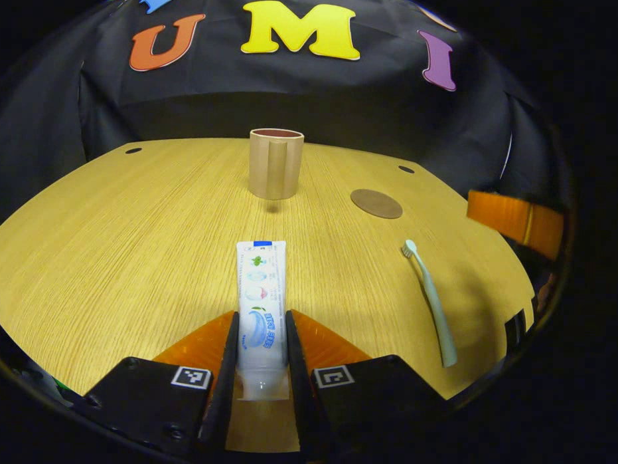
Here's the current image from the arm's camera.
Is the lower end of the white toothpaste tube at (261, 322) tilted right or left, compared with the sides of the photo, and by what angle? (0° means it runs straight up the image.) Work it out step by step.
Ends: lower (265, 400); upper (259, 241)
Result: right by 2 degrees

